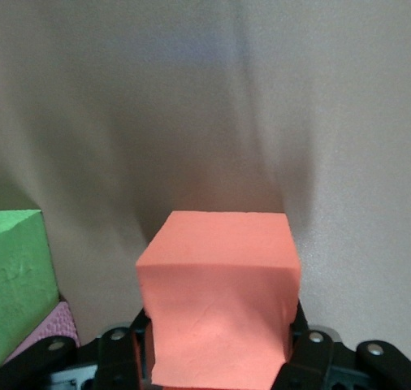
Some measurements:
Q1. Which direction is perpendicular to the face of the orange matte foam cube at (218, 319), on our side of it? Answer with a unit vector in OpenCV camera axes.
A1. x=-0.13, y=0.31, z=-0.94

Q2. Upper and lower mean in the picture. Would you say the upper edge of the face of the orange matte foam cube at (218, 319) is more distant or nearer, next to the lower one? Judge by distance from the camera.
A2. nearer

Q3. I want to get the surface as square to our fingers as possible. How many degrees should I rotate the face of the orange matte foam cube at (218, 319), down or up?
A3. turn it 14 degrees up

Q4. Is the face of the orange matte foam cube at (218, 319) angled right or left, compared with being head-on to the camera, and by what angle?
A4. 6 degrees left

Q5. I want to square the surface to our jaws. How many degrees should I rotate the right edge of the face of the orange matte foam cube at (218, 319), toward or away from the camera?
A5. turn it 1 degree away from the camera

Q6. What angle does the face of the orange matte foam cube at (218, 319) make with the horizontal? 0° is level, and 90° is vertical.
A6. 1 degree

